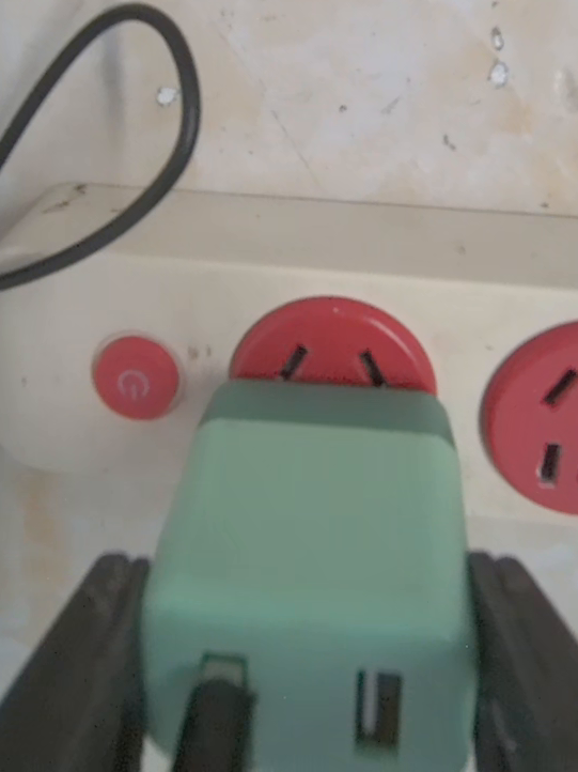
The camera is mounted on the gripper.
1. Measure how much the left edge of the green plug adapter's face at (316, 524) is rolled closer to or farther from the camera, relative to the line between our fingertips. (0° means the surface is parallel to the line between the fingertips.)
farther by 1°
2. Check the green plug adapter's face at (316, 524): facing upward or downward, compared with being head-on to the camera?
up
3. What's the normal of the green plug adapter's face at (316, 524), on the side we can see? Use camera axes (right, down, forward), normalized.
[-0.01, -0.74, -0.68]
